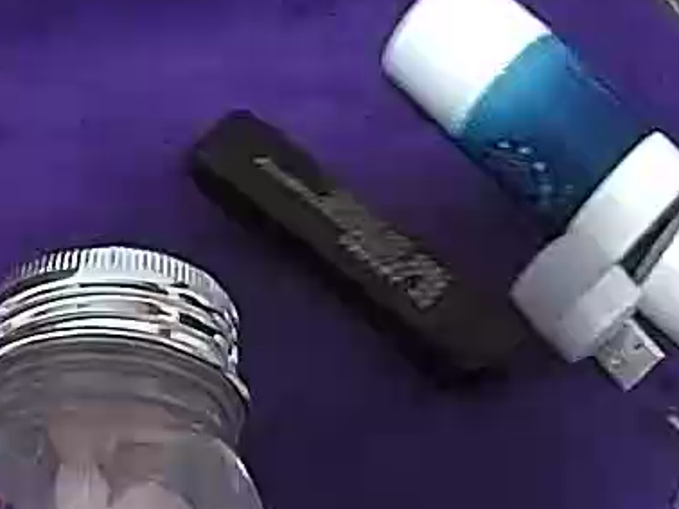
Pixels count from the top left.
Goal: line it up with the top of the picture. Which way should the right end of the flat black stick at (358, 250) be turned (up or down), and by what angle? Turn it 38 degrees up
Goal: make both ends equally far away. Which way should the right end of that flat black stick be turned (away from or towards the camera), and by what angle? Turn it 7 degrees away from the camera
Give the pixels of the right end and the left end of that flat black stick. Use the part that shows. (509, 373) and (203, 131)
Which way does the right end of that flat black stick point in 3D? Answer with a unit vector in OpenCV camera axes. x=0.78, y=0.61, z=-0.12
